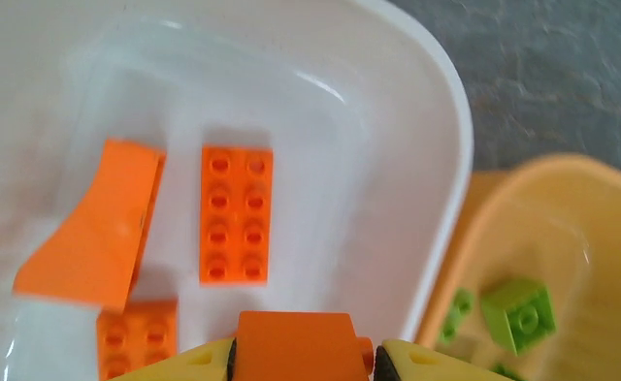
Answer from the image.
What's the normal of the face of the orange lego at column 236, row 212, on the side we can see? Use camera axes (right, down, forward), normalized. (0.26, 0.10, -0.96)
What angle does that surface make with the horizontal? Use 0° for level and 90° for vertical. 2 deg
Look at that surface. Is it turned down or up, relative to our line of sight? Down
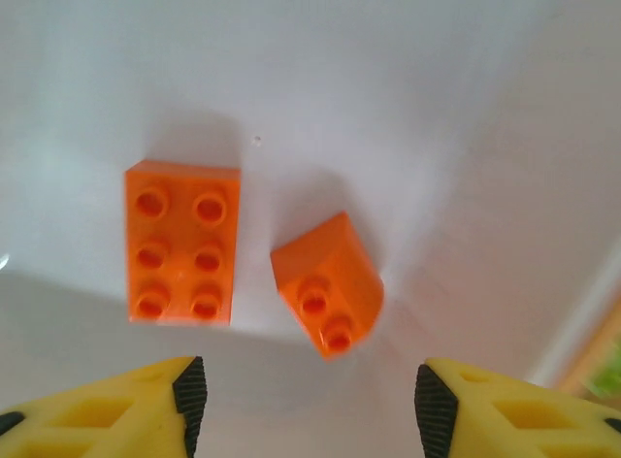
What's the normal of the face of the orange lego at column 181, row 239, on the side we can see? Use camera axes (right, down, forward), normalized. (0.19, 0.35, -0.92)
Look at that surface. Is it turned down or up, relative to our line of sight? Down
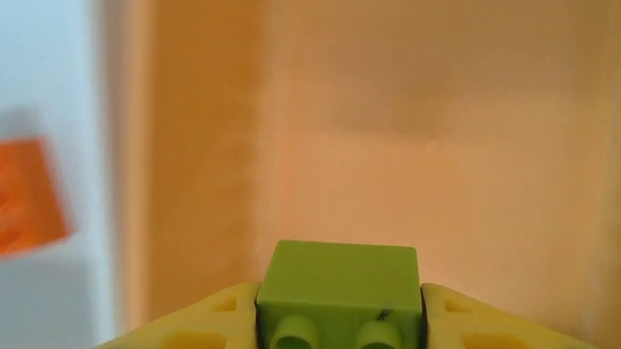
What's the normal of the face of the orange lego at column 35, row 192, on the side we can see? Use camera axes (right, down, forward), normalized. (0.89, -0.21, -0.40)
